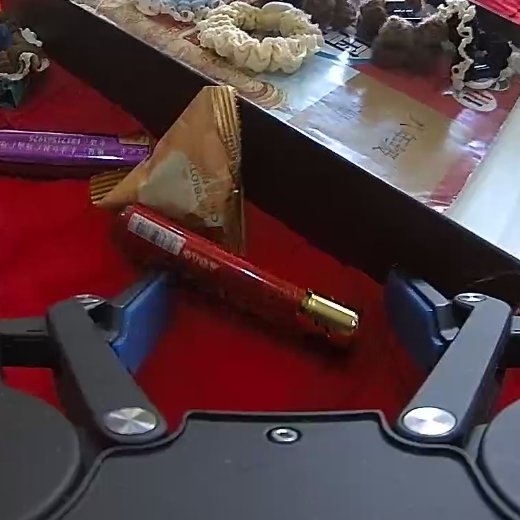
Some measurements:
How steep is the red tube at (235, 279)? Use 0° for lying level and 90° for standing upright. 0°
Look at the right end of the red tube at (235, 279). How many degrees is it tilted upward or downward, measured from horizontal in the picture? 26° down
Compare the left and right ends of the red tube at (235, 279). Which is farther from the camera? left
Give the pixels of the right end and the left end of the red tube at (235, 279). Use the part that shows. (355, 334) and (118, 218)
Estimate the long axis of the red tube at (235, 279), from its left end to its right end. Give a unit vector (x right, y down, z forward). x=0.89, y=0.42, z=-0.16
